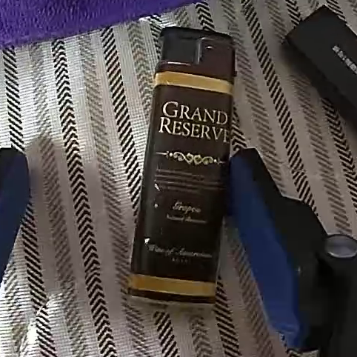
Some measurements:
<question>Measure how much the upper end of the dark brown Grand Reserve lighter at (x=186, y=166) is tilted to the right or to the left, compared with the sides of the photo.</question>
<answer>Right by 6°</answer>
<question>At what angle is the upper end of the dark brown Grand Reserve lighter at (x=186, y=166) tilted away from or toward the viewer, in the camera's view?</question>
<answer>Away by 11°</answer>
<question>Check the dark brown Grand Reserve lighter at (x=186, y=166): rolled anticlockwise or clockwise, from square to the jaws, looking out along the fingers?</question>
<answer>Clockwise</answer>
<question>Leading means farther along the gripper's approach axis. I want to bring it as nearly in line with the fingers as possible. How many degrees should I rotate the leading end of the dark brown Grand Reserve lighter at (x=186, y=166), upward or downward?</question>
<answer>Turn it down by 50°</answer>
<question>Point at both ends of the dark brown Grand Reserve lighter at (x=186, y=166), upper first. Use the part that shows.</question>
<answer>(x=198, y=29) and (x=170, y=302)</answer>
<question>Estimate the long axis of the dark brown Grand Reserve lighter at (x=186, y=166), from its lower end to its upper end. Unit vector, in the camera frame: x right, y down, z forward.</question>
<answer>[0.10, -0.98, 0.15]</answer>
